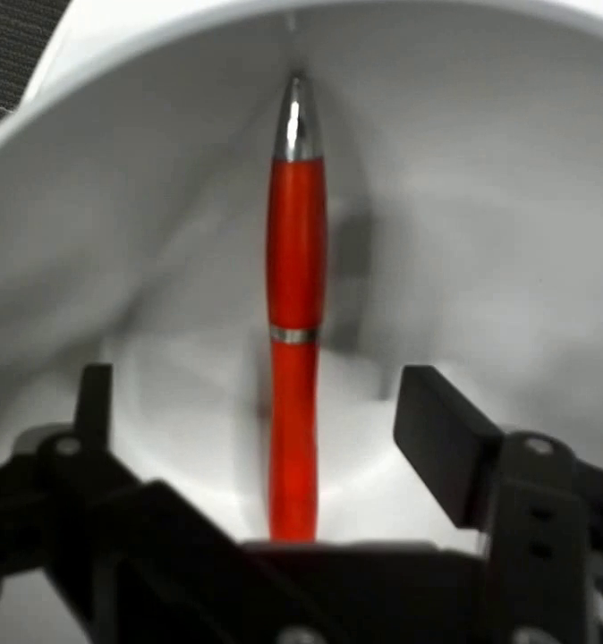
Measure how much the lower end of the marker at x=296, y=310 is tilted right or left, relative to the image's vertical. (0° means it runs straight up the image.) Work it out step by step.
Ends: lower x=292, y=543; upper x=300, y=73
Result: 1 degree left

